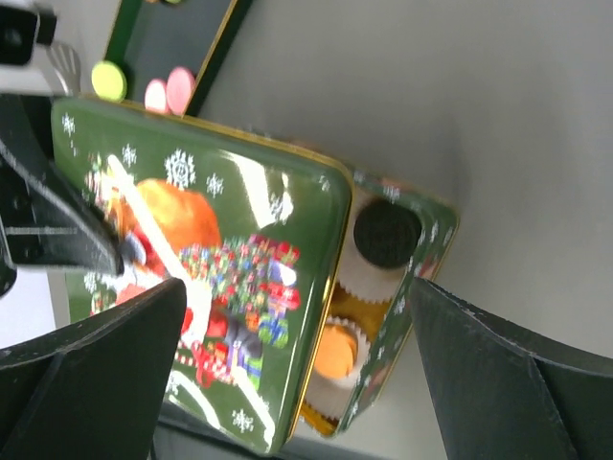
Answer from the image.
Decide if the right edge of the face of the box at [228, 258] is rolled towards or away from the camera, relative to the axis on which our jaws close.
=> towards
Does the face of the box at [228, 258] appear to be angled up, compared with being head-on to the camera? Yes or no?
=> no
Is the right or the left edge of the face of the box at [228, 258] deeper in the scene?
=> left
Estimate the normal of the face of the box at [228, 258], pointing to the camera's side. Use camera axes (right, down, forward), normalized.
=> [-0.41, 0.26, -0.87]
